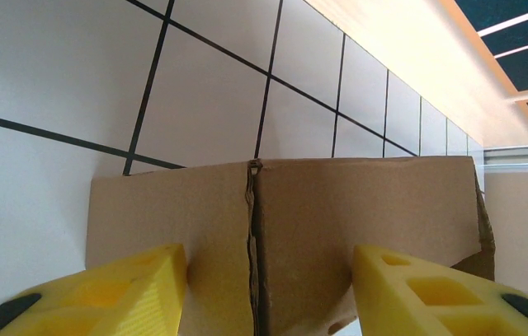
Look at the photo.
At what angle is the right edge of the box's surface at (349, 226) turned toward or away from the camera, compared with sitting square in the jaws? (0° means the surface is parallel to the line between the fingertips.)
away by 40 degrees

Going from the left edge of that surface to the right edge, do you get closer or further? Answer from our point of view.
further

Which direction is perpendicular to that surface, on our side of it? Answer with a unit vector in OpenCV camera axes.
[0.64, -0.11, -0.76]

